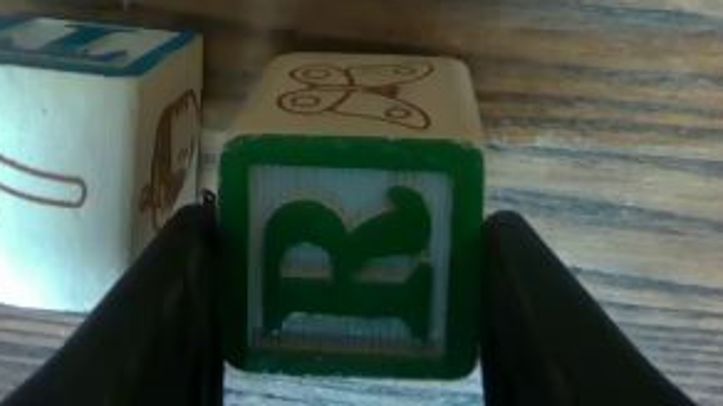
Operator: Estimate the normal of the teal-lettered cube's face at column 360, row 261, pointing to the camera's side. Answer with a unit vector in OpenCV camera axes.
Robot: [-0.04, 0.29, -0.96]
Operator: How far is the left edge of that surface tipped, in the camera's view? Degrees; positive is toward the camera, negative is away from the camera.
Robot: -2
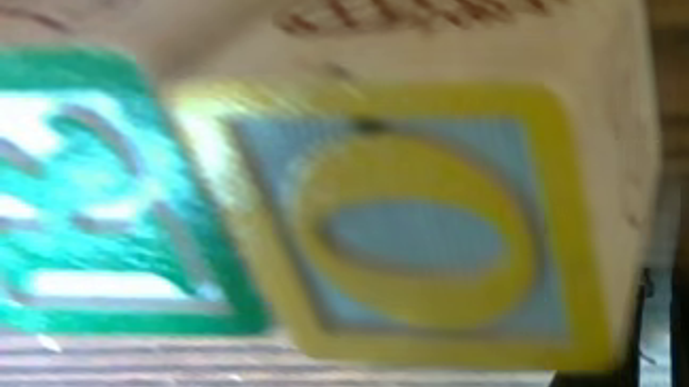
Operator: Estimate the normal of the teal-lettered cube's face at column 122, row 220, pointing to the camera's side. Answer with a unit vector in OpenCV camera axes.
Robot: [-0.45, 0.59, -0.67]
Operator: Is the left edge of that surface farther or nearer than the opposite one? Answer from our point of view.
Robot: farther
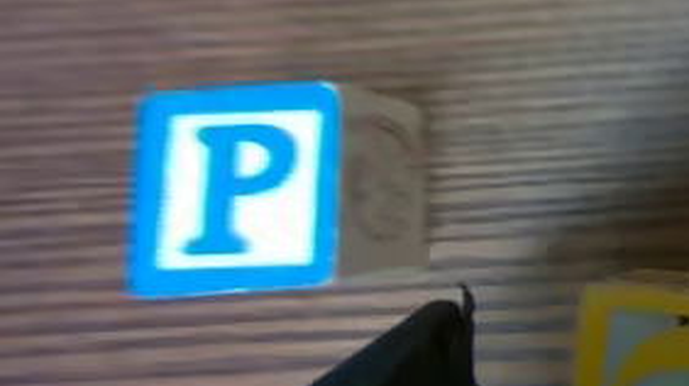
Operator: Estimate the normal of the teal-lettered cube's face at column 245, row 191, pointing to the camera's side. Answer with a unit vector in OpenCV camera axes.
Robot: [-0.46, -0.06, -0.89]
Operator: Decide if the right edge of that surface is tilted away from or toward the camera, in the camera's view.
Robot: toward the camera
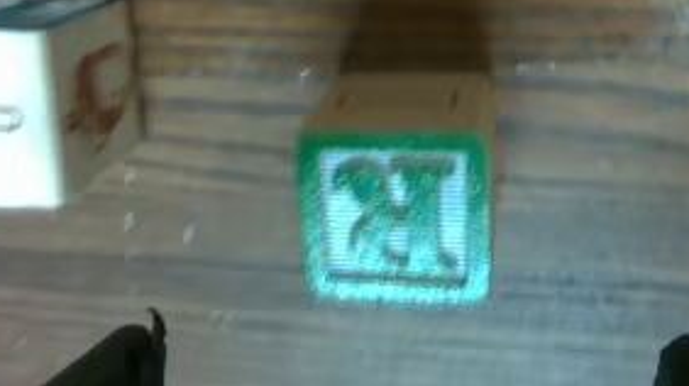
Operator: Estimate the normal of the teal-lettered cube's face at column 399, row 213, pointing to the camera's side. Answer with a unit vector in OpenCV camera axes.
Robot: [-0.19, 0.42, -0.89]
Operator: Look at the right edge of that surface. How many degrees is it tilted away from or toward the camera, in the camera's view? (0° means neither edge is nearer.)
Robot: toward the camera by 8 deg
